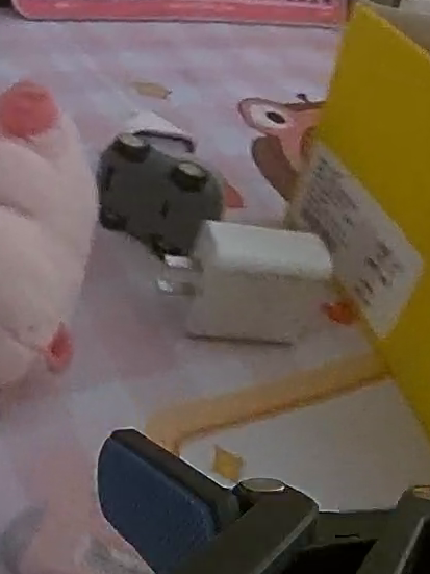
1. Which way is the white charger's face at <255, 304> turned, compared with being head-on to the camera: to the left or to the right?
To the right.
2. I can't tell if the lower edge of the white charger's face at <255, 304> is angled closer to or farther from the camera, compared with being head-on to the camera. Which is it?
Farther from the camera.
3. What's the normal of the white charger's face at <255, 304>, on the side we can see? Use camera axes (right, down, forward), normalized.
[0.20, 0.64, -0.74]
